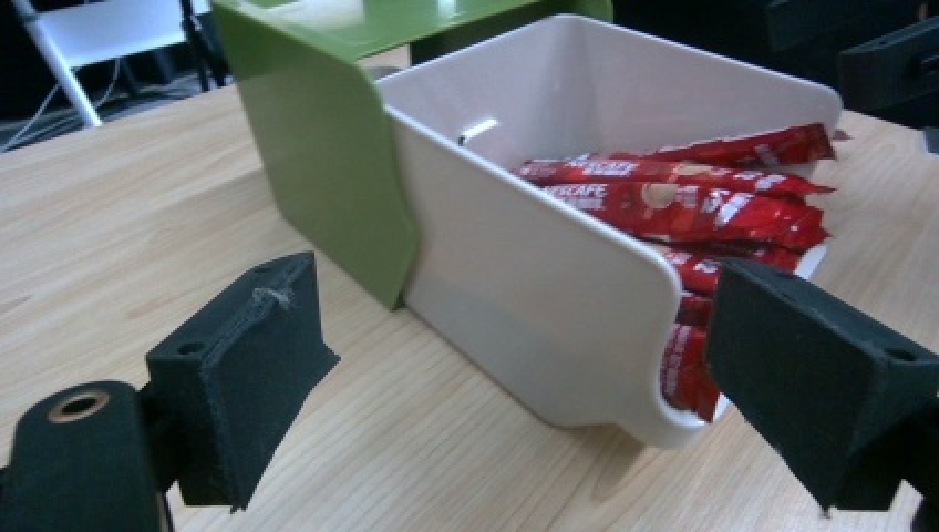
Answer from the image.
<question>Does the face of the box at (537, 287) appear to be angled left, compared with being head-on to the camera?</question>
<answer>yes</answer>
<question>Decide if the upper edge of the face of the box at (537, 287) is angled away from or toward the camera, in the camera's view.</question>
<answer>toward</answer>
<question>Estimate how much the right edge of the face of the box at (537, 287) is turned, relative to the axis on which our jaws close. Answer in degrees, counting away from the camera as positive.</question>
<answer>-44</answer>
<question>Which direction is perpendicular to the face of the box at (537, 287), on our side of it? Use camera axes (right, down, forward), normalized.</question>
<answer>x=-0.70, y=0.52, z=-0.49</answer>
